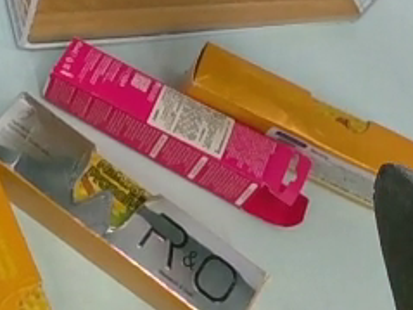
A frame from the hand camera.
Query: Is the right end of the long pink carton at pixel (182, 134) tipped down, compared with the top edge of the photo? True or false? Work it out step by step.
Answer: Ends: right (311, 203); left (55, 65)
Result: true
